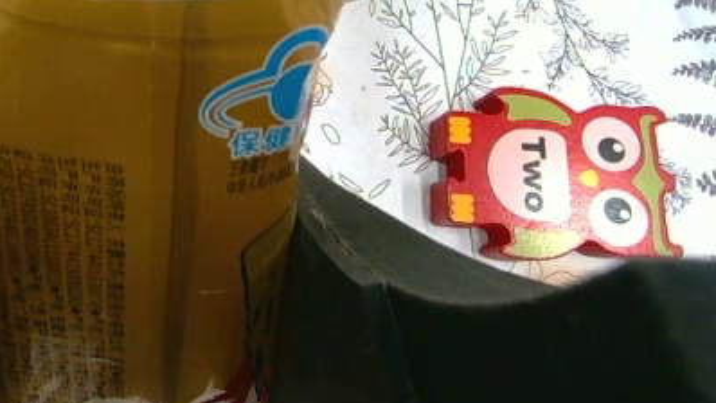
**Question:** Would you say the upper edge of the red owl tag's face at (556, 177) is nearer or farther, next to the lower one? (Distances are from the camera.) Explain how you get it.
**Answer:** Normal (right, down, forward): [0.21, -0.10, -0.97]
Result: Farther

